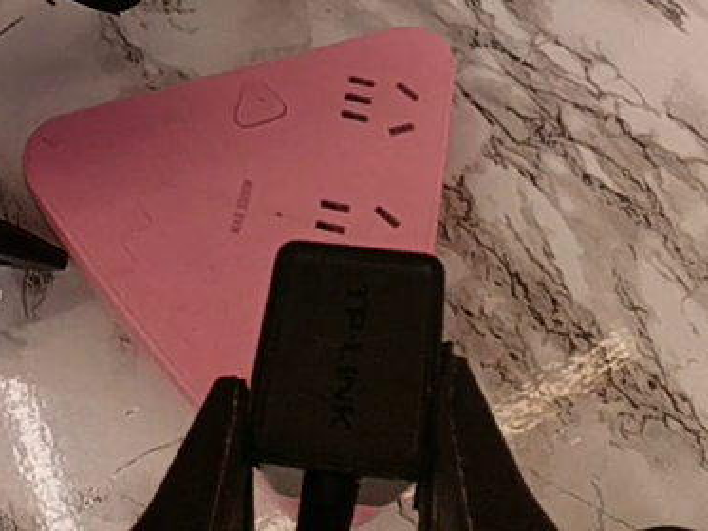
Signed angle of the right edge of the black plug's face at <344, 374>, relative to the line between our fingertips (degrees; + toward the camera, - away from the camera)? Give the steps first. Normal (right, down, forward): (-0.01, -0.42, -0.91)
Line between the fingertips: (1.00, -0.02, 0.06)
Result: 3
